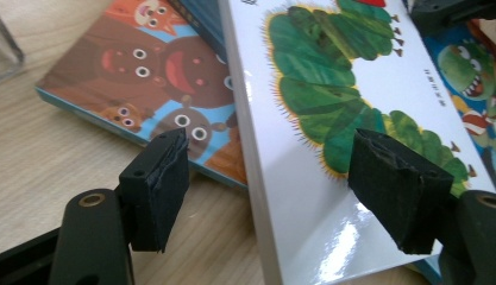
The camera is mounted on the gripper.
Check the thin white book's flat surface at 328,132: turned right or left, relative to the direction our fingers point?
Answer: right
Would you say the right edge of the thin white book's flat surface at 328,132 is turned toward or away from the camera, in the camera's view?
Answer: away
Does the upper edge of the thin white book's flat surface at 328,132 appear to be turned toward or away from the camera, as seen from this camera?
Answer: away
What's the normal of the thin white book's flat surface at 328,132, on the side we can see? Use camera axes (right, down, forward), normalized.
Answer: x=0.30, y=-0.36, z=-0.88
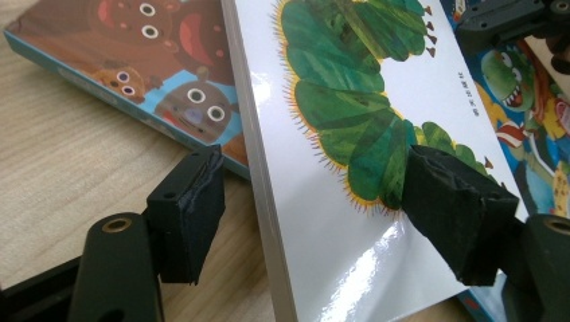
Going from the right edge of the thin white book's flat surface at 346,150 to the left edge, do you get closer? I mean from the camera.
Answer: yes
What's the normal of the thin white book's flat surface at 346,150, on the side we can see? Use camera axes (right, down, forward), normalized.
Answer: x=0.39, y=-0.31, z=-0.87
